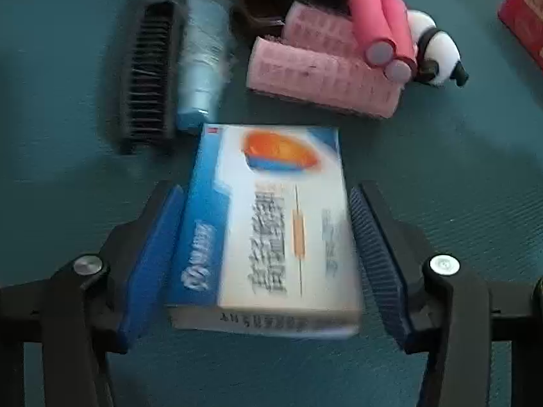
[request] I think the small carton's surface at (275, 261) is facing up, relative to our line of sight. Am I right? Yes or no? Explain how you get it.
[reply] Normal (right, down, forward): x=0.18, y=-0.50, z=-0.84
Result: yes
